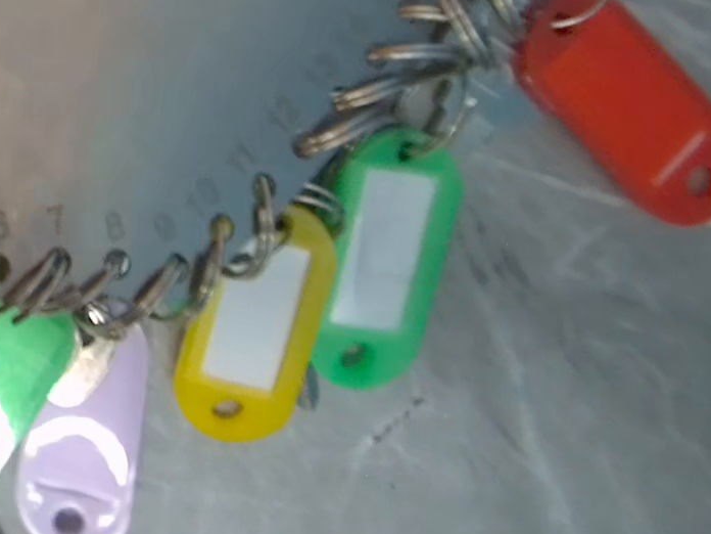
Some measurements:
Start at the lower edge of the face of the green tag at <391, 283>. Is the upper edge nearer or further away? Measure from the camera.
Nearer

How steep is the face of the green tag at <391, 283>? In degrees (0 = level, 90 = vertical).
6 degrees

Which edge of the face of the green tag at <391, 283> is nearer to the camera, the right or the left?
Left

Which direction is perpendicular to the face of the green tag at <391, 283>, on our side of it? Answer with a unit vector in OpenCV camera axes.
[0.54, 0.46, -0.71]

